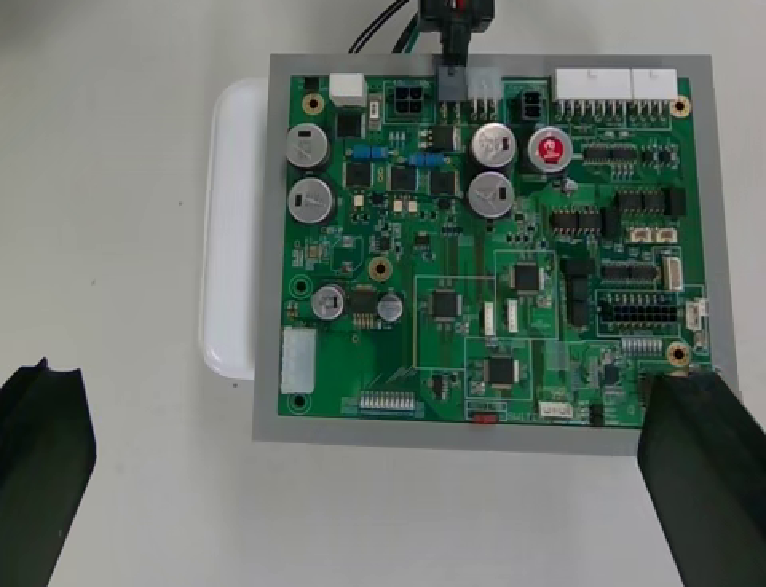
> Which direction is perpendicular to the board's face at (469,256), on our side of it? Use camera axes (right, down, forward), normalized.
(-0.05, 0.14, -0.99)
